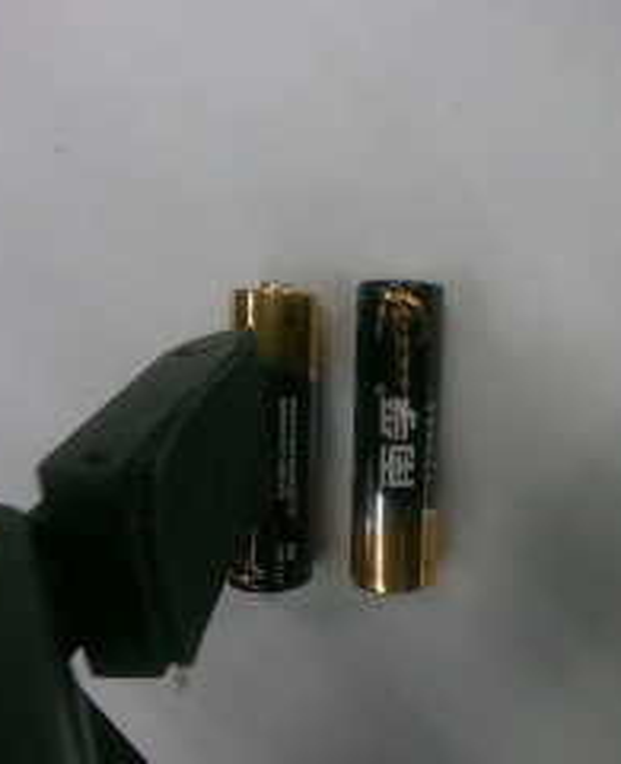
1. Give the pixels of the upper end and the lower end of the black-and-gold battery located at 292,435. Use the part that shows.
296,285 and 289,590
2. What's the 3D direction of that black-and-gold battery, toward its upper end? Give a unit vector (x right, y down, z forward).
(0.02, -1.00, 0.00)
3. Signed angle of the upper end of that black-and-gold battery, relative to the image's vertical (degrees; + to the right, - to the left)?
1
